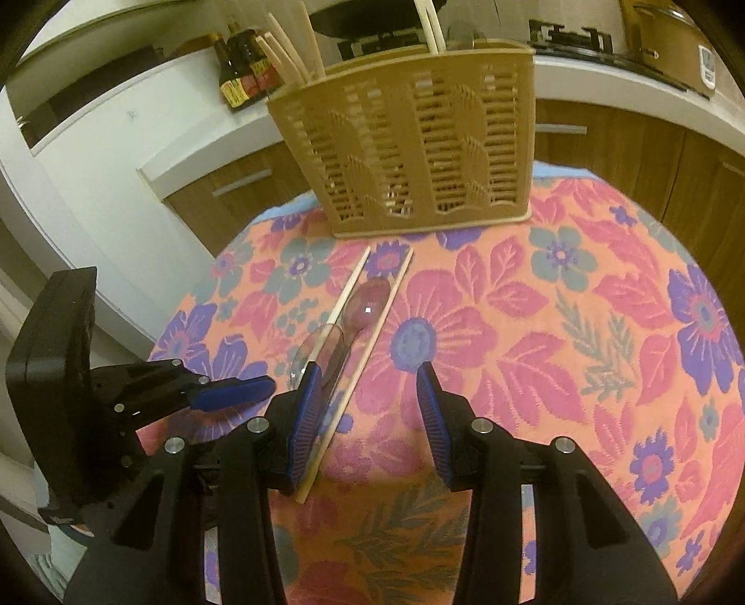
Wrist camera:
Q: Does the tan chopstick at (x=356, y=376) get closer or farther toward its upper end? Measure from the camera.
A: Farther
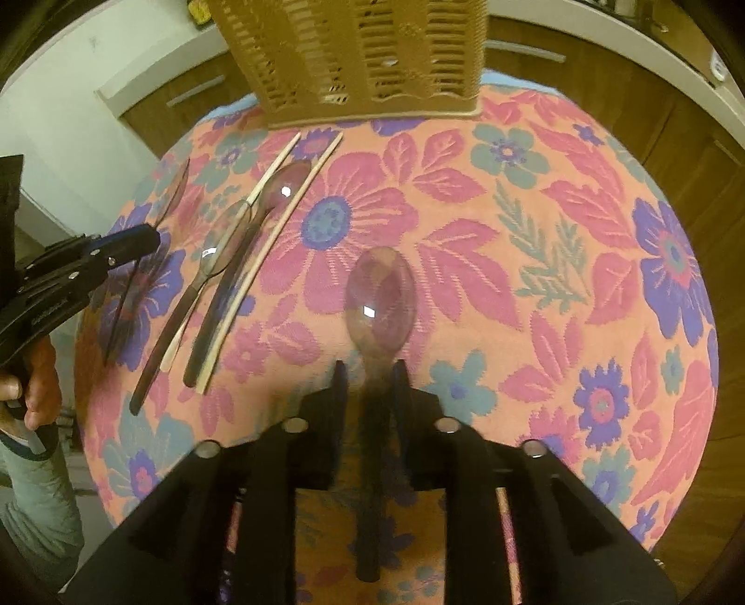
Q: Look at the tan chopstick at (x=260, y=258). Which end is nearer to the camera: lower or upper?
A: Lower
